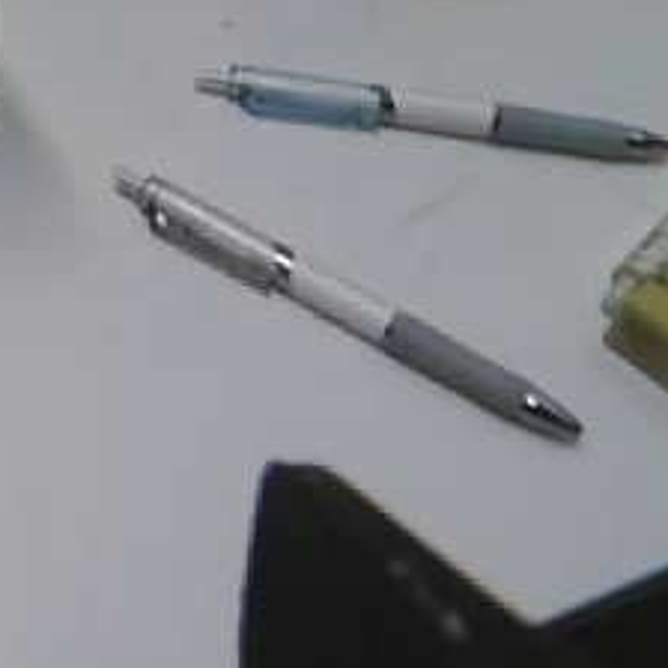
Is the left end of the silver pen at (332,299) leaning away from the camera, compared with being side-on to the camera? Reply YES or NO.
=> YES
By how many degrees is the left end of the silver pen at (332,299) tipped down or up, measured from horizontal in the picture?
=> up by 28°
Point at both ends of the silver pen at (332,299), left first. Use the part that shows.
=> (111,180) and (580,433)
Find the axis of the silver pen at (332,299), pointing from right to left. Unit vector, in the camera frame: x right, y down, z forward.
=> x=-0.86, y=-0.49, z=0.14
